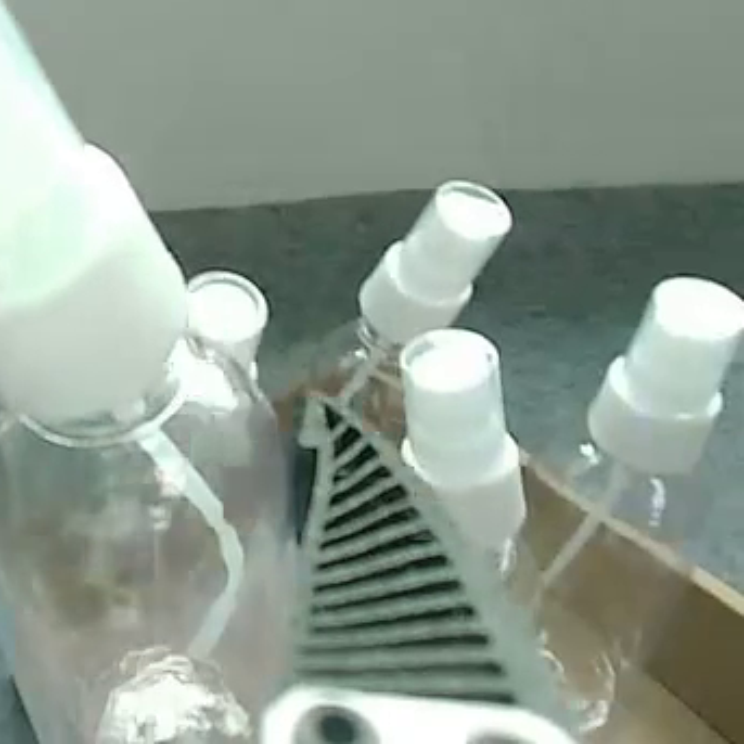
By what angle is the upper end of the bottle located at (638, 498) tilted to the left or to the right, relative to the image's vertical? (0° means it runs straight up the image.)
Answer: right by 12°
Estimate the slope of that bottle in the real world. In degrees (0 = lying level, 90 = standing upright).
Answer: 83°
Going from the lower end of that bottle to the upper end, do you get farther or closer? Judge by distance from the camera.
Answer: closer
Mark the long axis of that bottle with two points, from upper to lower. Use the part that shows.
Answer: (684, 276) and (589, 731)
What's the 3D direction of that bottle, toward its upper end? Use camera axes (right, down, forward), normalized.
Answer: x=0.03, y=-0.79, z=-0.61
